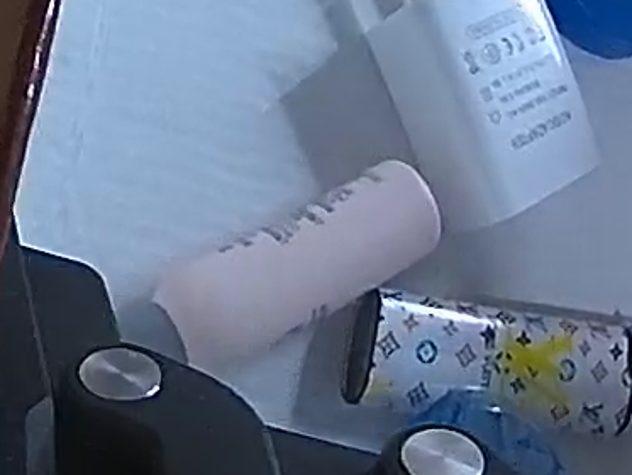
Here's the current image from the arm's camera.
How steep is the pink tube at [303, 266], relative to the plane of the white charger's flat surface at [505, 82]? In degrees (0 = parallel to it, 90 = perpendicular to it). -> 2 deg
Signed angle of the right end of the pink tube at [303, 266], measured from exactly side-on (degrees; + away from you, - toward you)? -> 22
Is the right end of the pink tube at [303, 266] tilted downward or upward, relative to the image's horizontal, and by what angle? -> up by 31 deg
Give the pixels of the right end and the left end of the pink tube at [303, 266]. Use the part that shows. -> [430, 187] and [173, 339]
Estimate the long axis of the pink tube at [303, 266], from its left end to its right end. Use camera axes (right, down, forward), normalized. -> [0.80, -0.45, 0.39]
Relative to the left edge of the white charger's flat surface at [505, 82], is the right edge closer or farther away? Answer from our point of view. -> farther away
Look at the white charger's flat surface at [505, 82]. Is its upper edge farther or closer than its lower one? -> farther
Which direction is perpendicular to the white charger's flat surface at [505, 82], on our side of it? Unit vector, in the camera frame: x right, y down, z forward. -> [0.41, -0.13, -0.90]
